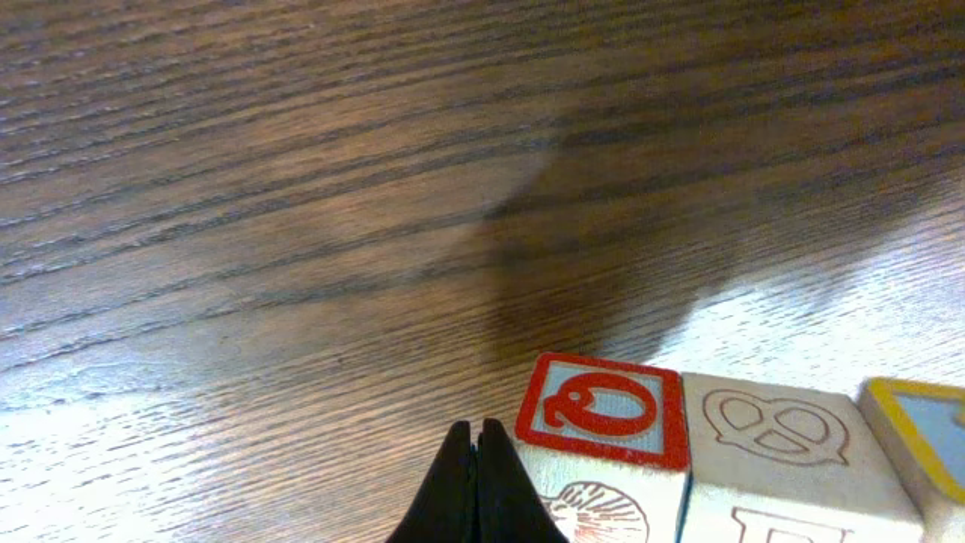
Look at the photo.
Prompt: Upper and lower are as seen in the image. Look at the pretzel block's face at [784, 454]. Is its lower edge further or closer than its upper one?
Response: Closer

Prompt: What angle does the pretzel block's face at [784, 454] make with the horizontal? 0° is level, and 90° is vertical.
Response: 81 deg

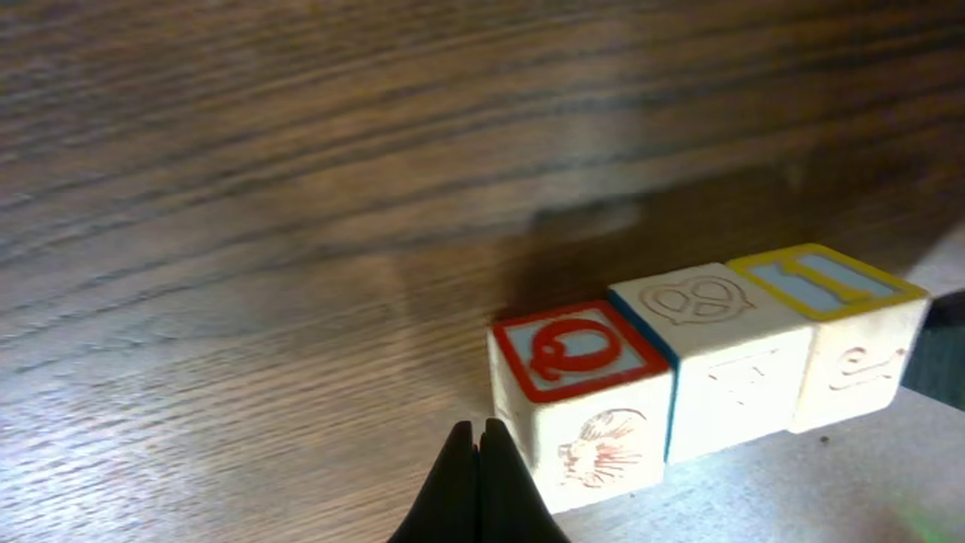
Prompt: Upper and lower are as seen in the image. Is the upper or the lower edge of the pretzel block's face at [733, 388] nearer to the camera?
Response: Upper

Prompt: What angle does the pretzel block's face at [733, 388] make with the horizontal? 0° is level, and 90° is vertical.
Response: 3 deg

